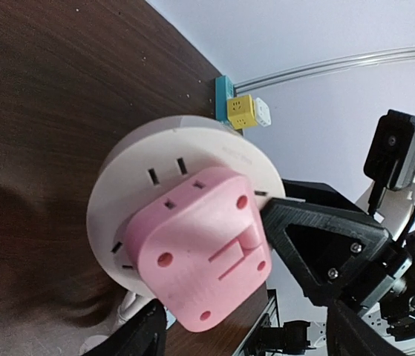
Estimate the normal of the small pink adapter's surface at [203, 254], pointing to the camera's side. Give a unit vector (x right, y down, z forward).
x=0.46, y=0.25, z=-0.85
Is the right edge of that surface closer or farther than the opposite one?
farther
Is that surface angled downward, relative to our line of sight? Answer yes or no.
yes
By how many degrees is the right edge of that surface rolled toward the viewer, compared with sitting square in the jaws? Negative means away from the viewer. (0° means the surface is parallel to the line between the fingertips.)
-36
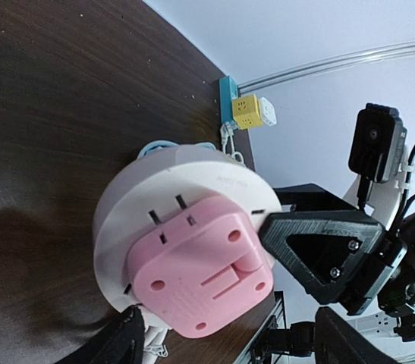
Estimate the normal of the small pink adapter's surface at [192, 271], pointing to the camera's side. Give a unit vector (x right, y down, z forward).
x=0.31, y=0.33, z=-0.89
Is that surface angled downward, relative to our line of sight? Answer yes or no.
yes
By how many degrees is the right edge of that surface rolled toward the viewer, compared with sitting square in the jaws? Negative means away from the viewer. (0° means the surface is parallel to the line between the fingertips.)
-22
